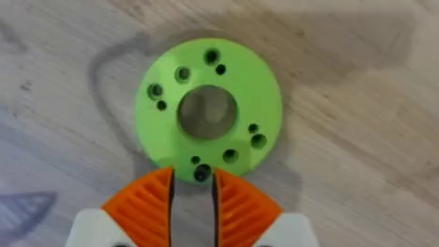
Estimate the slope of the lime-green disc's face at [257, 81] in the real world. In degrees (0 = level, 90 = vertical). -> 1°
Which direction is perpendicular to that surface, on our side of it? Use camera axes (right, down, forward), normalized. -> x=0.06, y=0.19, z=-0.98
